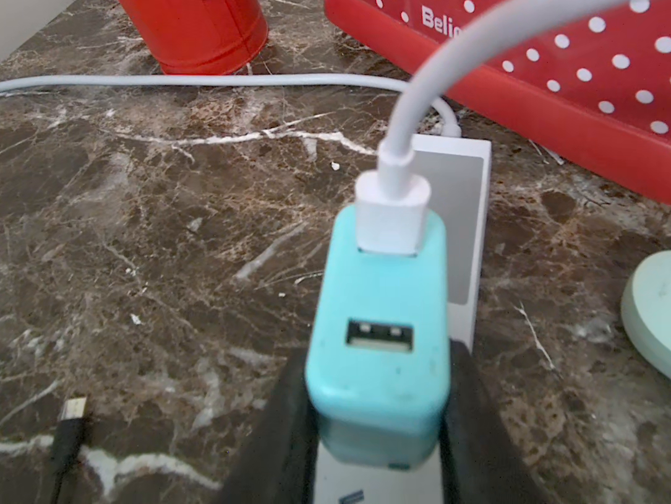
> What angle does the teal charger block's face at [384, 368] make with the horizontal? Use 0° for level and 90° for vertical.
7°.
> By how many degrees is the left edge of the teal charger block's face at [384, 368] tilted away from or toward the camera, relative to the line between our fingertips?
Away by 2°.
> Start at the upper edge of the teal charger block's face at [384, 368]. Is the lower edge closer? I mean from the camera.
Yes.
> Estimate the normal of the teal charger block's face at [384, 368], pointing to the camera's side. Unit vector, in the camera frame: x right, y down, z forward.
x=-0.11, y=-0.44, z=-0.89
